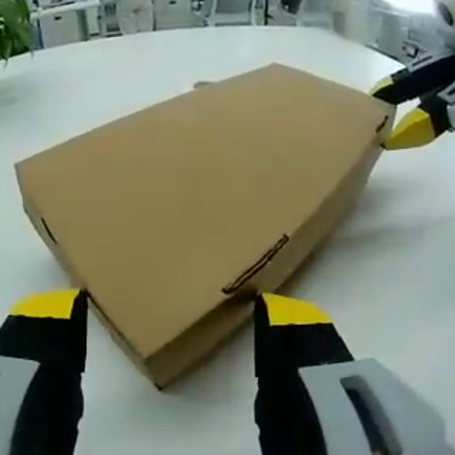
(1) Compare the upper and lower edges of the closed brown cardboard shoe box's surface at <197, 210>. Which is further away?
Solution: the upper edge
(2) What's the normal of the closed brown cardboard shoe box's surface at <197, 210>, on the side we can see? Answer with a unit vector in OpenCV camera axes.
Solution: [0.08, -0.65, -0.76]
